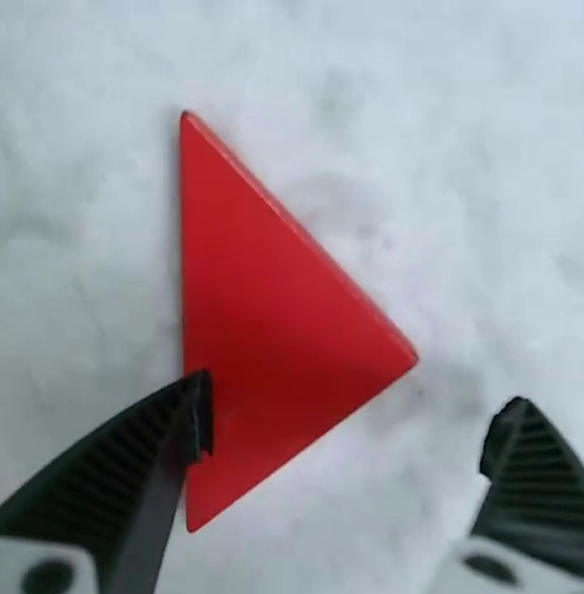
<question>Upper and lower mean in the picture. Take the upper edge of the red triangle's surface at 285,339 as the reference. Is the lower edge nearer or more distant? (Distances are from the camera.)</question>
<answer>more distant</answer>
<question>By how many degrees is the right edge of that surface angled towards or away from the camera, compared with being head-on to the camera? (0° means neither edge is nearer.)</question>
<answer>6° towards the camera</answer>
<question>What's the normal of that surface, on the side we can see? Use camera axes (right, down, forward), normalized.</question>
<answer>[-0.08, 0.32, -0.94]</answer>
